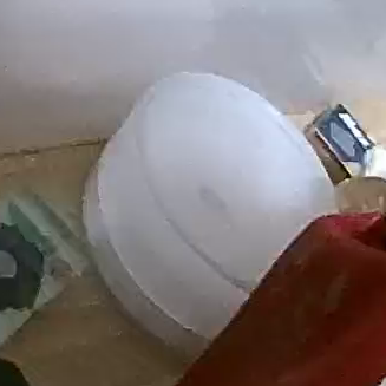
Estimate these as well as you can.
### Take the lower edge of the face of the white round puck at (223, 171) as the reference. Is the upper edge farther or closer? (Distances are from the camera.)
farther

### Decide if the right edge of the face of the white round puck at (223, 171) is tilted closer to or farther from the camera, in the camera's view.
farther

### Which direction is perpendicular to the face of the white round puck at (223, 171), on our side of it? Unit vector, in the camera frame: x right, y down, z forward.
x=0.54, y=-0.54, z=-0.65

